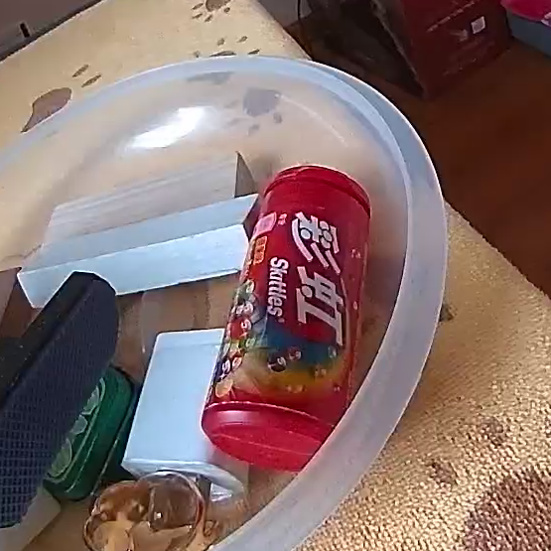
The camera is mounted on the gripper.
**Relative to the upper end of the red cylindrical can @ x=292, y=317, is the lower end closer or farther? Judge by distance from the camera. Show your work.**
Ends: lower x=264, y=467; upper x=321, y=167
Axis, upper to lower (right, down, forward): (-0.18, 0.77, -0.62)
Result: Closer

